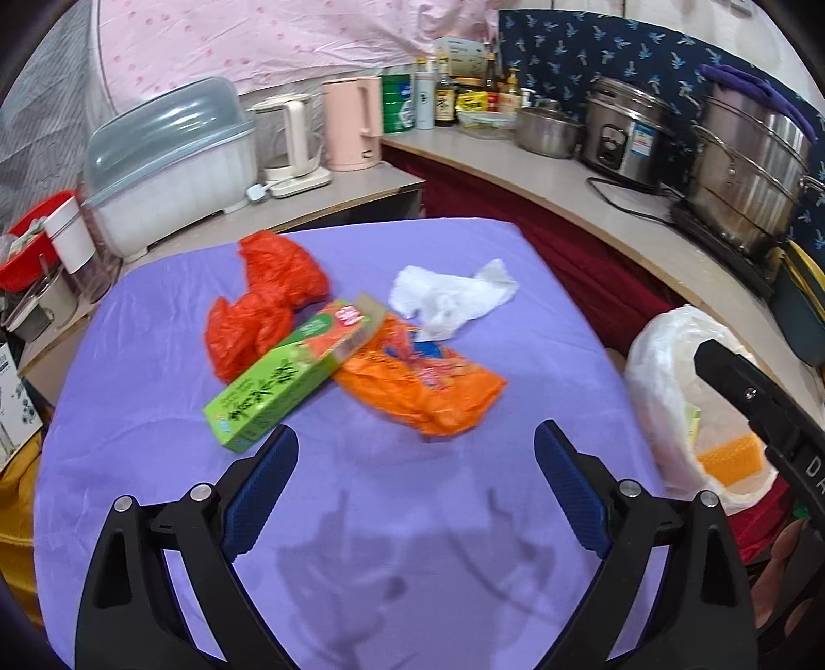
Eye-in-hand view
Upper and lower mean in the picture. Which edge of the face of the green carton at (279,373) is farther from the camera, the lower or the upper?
Upper.
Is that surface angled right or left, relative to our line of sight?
Left.
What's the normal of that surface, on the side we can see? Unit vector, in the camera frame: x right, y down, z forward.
(-0.09, -0.54, -0.83)
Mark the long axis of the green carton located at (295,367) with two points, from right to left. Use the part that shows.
(377,299) and (216,438)
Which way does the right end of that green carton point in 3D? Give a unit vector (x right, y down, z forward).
(0.71, -0.63, 0.31)
